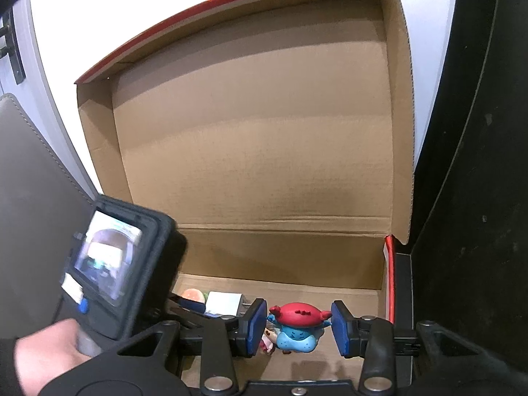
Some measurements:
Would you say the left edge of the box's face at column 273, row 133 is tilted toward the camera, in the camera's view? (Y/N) N
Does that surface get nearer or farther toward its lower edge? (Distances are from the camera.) farther
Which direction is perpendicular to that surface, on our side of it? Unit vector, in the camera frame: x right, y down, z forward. [-0.35, 0.41, -0.84]
